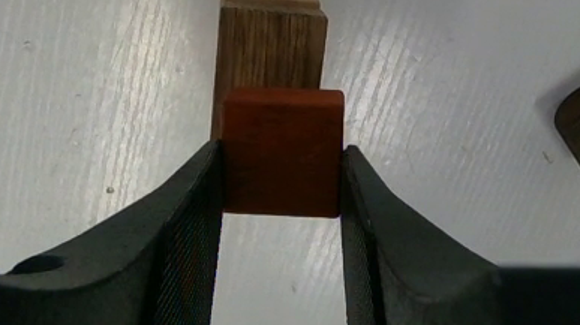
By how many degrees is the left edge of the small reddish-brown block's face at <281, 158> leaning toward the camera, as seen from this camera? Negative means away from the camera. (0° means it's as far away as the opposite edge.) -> -3
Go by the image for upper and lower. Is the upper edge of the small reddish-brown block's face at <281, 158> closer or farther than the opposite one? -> closer
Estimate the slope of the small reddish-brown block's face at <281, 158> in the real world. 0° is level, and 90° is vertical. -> 7°
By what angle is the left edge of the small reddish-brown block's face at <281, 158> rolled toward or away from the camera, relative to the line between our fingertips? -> 0°
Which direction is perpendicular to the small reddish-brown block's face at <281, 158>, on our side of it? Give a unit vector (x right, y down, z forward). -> (-0.03, 0.33, -0.95)
